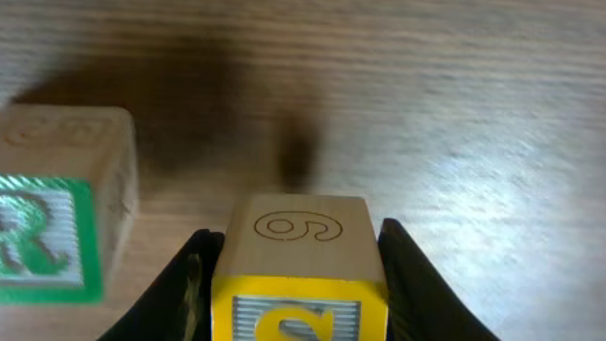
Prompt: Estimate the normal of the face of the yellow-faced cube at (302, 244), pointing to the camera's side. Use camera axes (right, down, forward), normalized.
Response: x=0.06, y=-0.89, z=-0.45

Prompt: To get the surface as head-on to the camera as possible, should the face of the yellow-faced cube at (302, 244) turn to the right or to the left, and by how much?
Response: Turn it 6 deg to the left

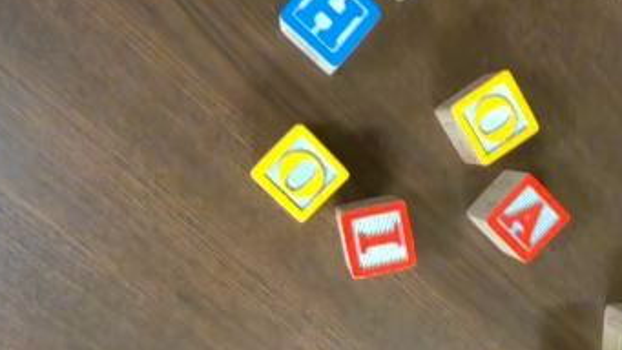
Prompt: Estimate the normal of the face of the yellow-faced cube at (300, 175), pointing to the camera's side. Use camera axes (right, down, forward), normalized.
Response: x=0.05, y=0.07, z=-1.00

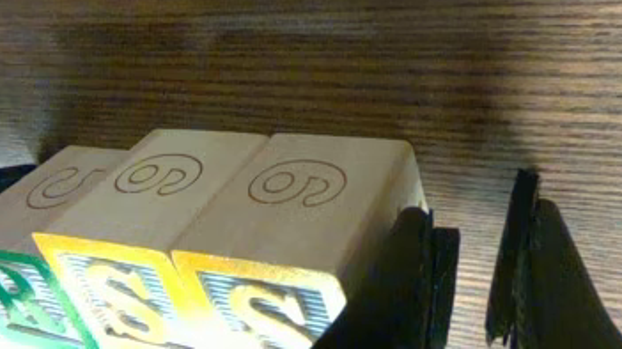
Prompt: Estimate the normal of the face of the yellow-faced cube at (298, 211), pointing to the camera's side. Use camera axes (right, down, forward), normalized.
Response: x=-0.27, y=-0.74, z=-0.62

